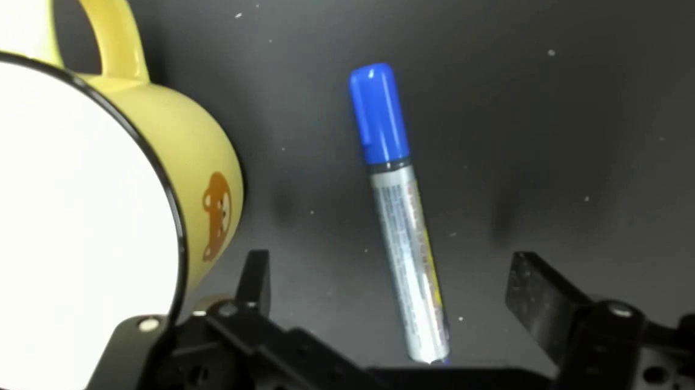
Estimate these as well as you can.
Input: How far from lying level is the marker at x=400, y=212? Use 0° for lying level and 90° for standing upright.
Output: 1 degree
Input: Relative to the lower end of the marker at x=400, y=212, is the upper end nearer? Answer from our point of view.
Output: yep
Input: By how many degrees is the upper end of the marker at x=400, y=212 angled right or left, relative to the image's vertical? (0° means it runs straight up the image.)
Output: left by 13 degrees
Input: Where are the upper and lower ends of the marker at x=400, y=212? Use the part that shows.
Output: x=367, y=66 and x=433, y=362
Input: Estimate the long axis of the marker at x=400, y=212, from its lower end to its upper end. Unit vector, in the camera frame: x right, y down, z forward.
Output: (-0.24, -0.94, -0.23)
